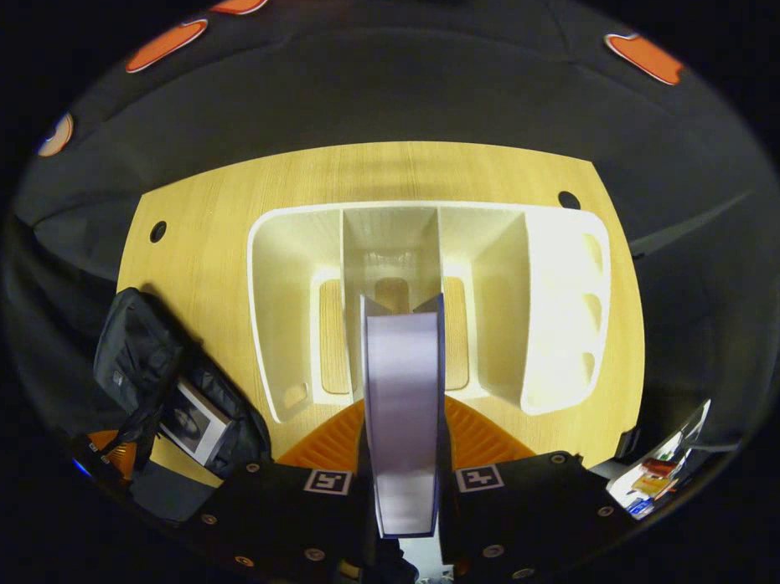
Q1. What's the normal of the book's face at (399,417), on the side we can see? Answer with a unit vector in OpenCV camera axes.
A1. x=-0.02, y=-0.24, z=-0.97

